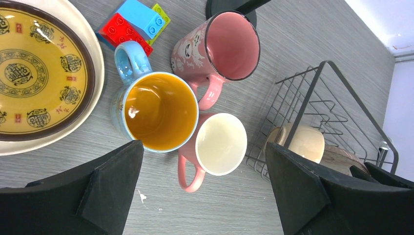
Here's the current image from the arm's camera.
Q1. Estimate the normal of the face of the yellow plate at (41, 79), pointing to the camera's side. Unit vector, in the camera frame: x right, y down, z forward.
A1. x=0.49, y=0.06, z=-0.87

